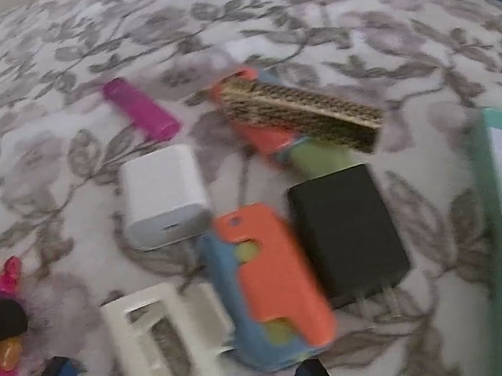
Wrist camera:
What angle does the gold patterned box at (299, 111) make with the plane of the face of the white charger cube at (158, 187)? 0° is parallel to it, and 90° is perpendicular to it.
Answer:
5 degrees.
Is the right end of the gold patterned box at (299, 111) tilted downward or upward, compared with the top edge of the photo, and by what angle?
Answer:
Downward by 13 degrees.
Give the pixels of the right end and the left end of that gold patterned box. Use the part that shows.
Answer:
(380, 134) and (216, 96)
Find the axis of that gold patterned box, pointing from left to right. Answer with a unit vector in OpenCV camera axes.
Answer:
x=0.95, y=0.24, z=-0.20
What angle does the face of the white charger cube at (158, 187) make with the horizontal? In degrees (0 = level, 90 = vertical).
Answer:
2 degrees.
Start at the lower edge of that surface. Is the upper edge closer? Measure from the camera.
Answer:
No.
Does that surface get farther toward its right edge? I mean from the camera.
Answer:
No.
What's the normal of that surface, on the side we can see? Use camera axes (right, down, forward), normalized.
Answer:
x=-0.11, y=-0.60, z=-0.80
